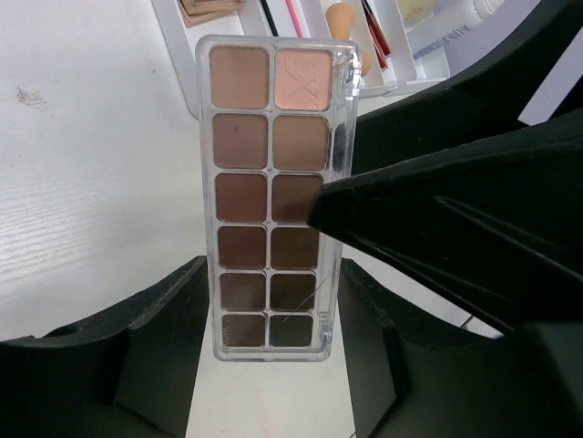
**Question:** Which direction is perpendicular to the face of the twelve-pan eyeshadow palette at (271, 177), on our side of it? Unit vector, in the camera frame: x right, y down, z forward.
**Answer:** x=0.05, y=0.36, z=-0.93

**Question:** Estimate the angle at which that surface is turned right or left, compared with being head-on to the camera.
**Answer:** 0°

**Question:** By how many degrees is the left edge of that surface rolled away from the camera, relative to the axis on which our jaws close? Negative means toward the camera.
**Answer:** -3

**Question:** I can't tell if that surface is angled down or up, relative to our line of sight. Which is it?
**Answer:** down

